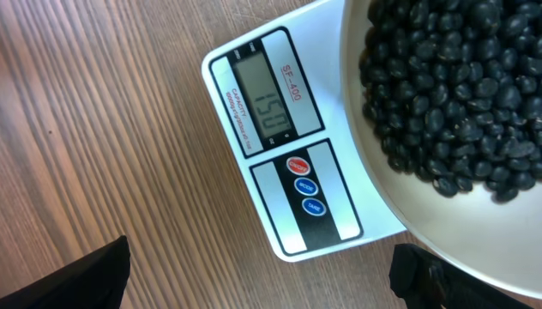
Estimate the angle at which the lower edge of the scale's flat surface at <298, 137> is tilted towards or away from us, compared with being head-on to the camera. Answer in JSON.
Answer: {"direction": "away", "degrees": 6}
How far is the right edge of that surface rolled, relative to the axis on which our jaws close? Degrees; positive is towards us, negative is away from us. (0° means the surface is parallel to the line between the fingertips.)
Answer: 11
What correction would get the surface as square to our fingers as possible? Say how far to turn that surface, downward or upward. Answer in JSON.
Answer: {"turn": "down", "degrees": 15}
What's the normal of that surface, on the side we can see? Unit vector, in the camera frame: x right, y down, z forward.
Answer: [-0.17, 0.16, -0.97]
